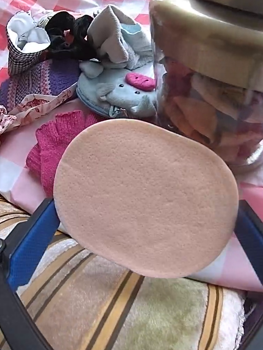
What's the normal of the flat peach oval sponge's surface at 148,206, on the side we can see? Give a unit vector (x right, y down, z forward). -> [-0.11, -0.01, -0.99]
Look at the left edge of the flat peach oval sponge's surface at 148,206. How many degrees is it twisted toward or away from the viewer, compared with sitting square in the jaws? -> away from the viewer by 3 degrees
